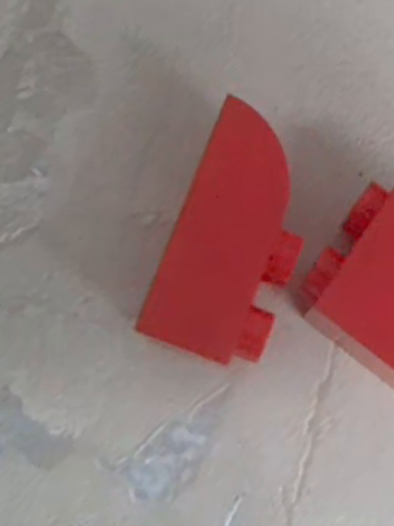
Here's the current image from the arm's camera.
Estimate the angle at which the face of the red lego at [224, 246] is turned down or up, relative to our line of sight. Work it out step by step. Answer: Normal (right, down, forward): x=-0.05, y=-0.11, z=-0.99
Result: 7 degrees up
